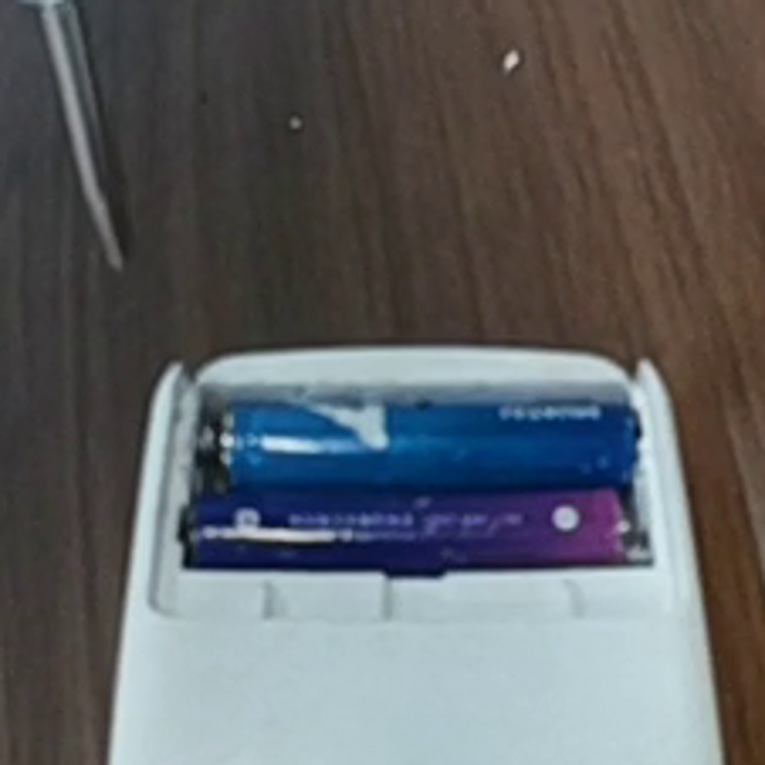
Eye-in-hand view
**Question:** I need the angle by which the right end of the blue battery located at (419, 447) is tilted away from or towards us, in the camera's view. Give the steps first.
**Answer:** Ends: right (638, 443); left (201, 447)
Axis, left to right (right, down, forward): (1.00, -0.01, -0.03)
Result: 0°

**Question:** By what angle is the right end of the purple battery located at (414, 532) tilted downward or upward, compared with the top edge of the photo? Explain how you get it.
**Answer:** Ends: right (640, 528); left (187, 531)
Result: 0°

